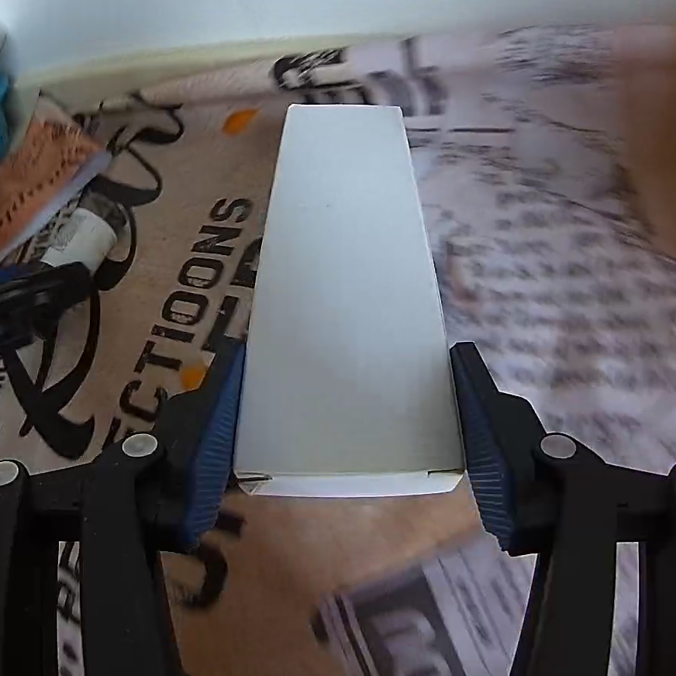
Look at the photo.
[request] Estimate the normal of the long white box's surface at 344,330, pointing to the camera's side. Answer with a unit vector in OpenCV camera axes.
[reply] (0.03, -0.53, -0.84)
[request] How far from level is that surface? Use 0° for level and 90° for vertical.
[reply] 17°
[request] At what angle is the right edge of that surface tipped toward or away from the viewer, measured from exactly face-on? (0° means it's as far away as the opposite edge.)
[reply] 3° away from the viewer
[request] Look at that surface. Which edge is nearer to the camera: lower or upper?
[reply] the lower edge
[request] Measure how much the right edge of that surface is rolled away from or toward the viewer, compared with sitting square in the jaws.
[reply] 2° away from the viewer
